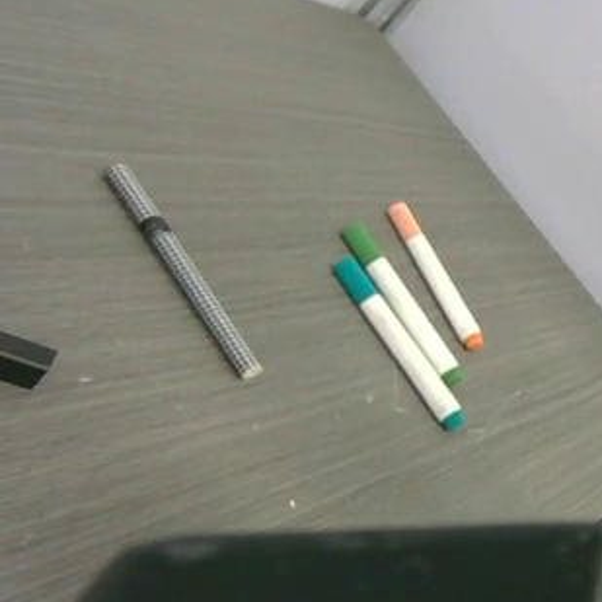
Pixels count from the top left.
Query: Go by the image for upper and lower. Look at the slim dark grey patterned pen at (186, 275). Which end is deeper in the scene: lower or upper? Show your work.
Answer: Ends: upper (112, 165); lower (253, 376)
Axis, lower to upper (right, down, forward): (-0.46, -0.77, 0.44)
Result: The upper end.
